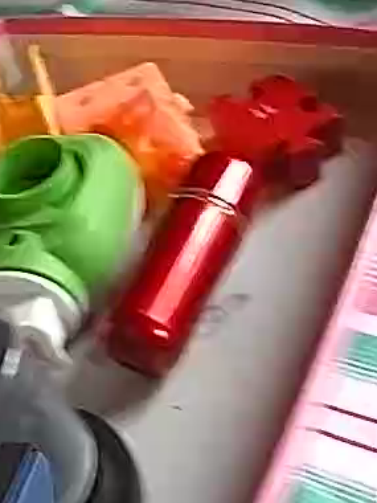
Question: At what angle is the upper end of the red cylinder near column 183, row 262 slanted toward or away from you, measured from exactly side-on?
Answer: 33 degrees away from me

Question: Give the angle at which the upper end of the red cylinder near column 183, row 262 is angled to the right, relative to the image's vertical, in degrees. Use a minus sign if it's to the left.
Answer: 27

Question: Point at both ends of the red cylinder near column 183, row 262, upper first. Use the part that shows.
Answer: column 236, row 156 and column 130, row 368

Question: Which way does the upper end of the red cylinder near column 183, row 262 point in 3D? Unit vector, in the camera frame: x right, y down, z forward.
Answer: x=0.38, y=-0.75, z=0.55

